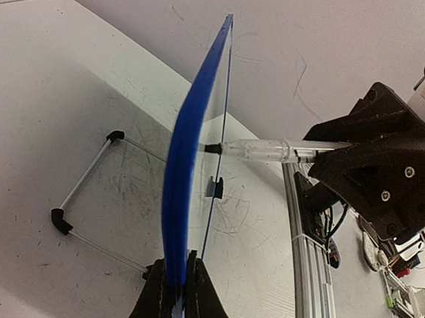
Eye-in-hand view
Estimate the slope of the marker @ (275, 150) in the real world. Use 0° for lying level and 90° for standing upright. 26°
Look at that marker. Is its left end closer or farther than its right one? Closer
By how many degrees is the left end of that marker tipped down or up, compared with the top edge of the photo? 0°
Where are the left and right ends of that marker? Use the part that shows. (199, 149) and (351, 150)
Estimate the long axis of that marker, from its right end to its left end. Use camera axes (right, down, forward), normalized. [-0.96, -0.01, -0.29]
